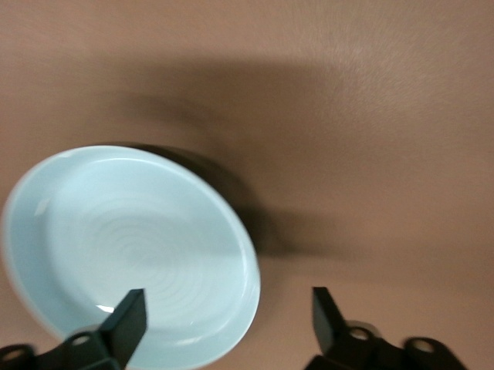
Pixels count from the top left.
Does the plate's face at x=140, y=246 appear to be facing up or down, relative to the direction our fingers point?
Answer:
down
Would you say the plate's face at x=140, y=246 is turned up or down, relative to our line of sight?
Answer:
down
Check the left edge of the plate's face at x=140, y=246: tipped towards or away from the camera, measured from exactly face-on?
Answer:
away from the camera
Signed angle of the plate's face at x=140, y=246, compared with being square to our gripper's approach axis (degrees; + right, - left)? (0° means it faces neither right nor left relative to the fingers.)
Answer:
-8
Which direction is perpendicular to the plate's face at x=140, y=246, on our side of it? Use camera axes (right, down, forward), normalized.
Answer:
x=-0.13, y=0.32, z=-0.94
